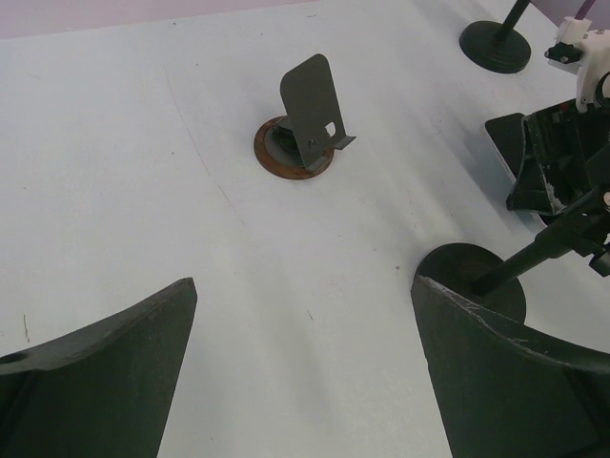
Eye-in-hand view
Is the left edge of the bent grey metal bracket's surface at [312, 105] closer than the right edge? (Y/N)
Y
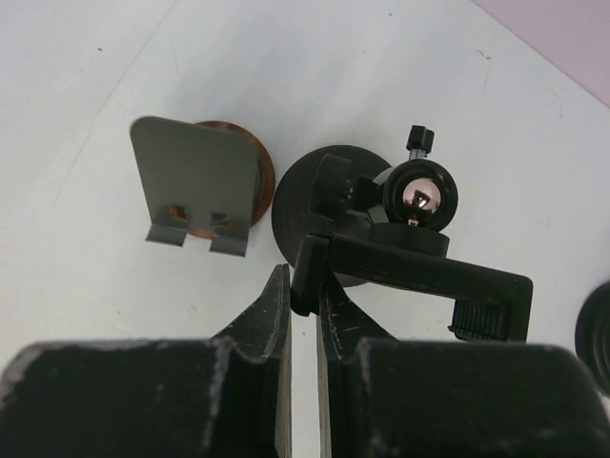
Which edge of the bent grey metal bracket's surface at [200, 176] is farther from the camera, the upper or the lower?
the lower edge
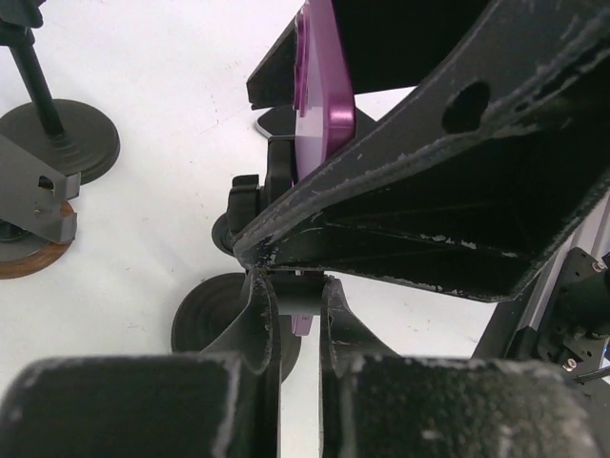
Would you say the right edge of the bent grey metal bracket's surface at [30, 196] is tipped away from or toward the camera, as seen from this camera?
away from the camera
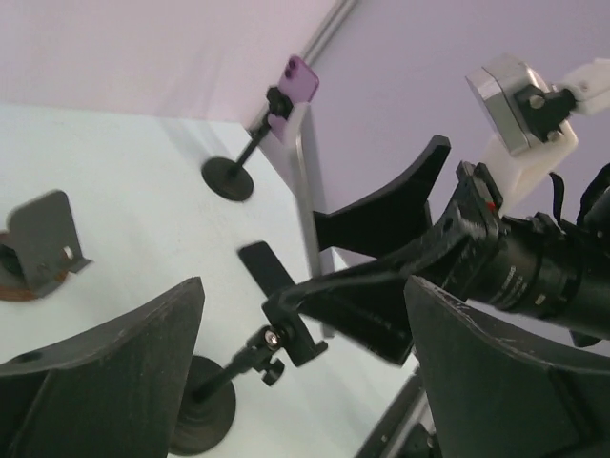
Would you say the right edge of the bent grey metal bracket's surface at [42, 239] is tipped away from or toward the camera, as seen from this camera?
away from the camera
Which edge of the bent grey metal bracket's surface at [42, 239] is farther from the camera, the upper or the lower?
the lower edge
